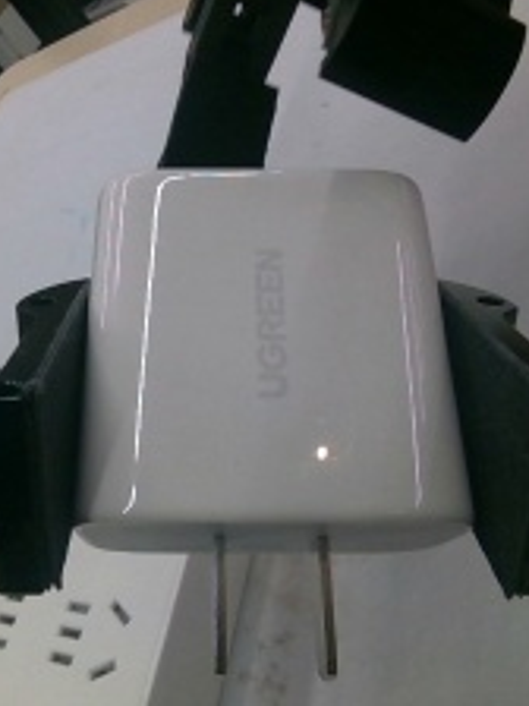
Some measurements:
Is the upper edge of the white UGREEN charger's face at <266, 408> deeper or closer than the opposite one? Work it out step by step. Normal (right, down, forward): [0.03, -0.30, -0.95]
Result: deeper
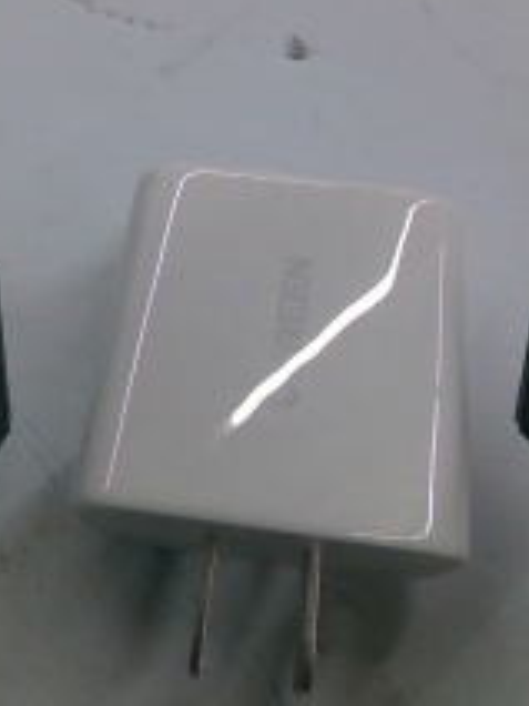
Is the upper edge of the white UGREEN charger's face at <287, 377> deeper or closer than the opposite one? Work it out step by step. Normal (right, down, forward): [0.06, -0.39, -0.92]
Result: deeper
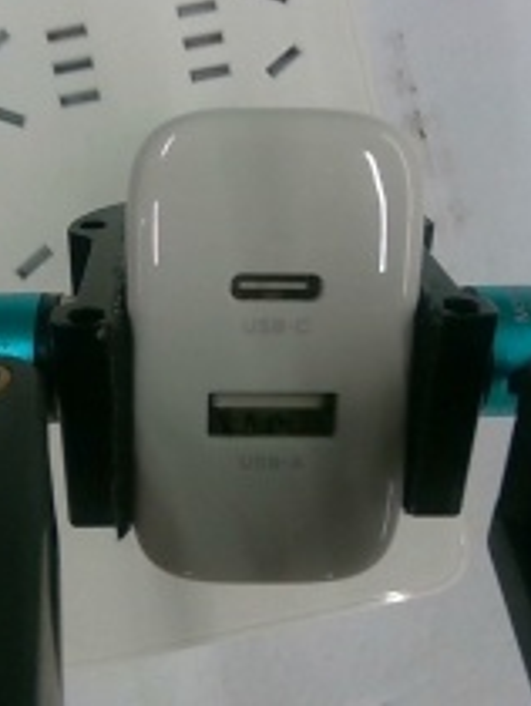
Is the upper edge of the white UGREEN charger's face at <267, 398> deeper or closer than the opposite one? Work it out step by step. Normal (right, down, forward): [0.07, 0.24, -0.97]
Result: closer
